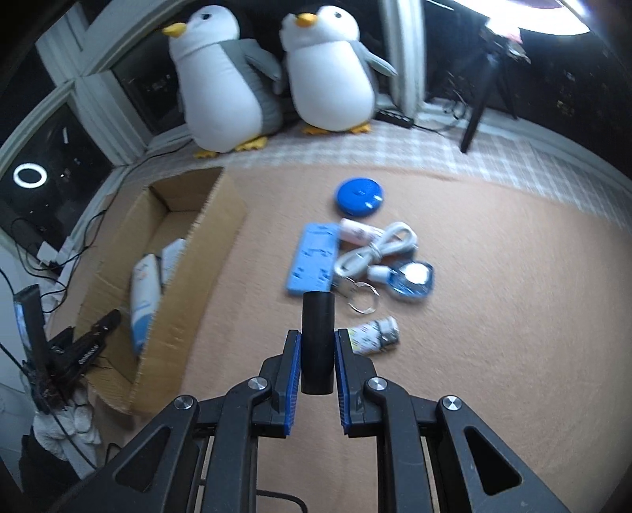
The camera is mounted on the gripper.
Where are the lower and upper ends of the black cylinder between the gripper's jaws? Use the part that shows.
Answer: (315, 395) and (320, 291)
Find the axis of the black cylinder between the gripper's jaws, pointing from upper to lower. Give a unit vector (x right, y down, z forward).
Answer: x=-0.05, y=0.94, z=-0.33
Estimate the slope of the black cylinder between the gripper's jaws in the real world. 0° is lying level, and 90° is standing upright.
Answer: 11 degrees
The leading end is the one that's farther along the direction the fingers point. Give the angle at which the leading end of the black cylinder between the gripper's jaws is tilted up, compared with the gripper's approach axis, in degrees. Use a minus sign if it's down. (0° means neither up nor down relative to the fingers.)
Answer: 60
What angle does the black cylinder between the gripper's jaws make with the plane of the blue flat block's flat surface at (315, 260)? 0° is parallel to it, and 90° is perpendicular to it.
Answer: 15 degrees
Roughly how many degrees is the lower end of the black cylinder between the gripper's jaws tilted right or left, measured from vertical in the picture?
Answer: Left by 3 degrees
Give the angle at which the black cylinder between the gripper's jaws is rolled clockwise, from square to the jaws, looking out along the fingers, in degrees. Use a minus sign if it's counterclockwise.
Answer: 3
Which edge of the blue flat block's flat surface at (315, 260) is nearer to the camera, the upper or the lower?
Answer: The lower edge
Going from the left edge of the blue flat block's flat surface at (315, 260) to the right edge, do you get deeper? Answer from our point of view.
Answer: No
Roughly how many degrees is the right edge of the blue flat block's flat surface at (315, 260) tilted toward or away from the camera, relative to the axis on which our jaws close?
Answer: Toward the camera by 14 degrees
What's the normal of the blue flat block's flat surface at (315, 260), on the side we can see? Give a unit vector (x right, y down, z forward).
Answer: x=-0.23, y=-0.56, z=-0.79
